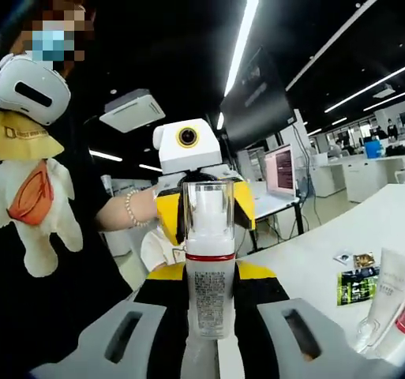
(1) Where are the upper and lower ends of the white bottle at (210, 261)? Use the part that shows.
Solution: (207, 182) and (213, 339)
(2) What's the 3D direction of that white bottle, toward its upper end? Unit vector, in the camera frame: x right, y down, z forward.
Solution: [-0.03, -1.00, 0.06]
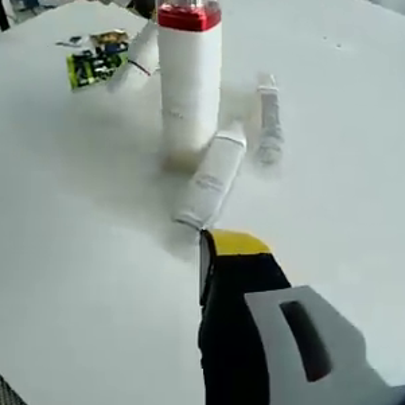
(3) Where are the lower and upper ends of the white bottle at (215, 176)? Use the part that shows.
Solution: (188, 228) and (239, 122)
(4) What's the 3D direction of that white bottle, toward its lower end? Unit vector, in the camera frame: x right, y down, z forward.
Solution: [-0.38, 0.73, -0.56]
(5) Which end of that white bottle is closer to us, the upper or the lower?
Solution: The lower end
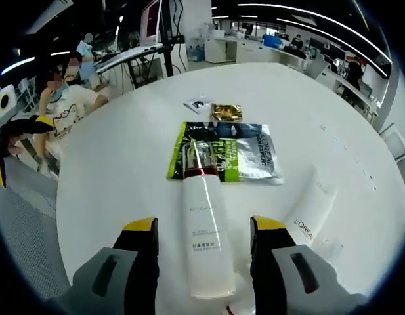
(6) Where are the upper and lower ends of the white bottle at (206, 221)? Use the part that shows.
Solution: (197, 141) and (216, 297)
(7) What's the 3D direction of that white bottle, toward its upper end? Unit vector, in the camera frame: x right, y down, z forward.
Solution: [-0.10, -0.77, 0.63]
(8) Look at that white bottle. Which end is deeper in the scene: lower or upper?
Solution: The upper end
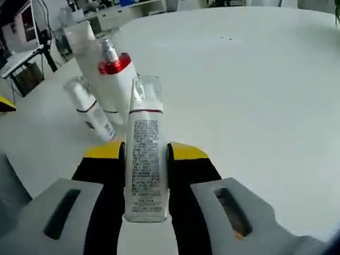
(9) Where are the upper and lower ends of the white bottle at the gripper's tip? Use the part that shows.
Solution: (146, 76) and (145, 222)
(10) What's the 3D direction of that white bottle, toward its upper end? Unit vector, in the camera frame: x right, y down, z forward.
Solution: [-0.09, -0.85, 0.53]
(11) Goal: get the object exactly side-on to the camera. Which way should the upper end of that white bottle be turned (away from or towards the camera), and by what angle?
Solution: Turn it towards the camera by 30°
